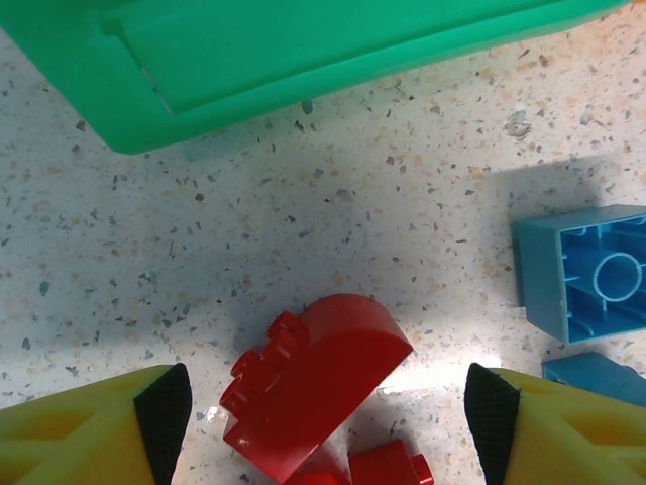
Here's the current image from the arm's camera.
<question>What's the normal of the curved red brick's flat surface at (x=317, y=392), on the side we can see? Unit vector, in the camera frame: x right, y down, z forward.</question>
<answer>[-0.01, 0.15, -0.99]</answer>
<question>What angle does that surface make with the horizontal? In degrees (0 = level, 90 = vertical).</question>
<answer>4 degrees.</answer>
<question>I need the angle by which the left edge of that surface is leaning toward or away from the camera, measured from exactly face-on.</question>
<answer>2 degrees away.</answer>
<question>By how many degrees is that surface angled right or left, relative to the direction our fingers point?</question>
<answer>1 degree right.</answer>
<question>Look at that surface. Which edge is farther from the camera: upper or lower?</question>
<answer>Lower.</answer>
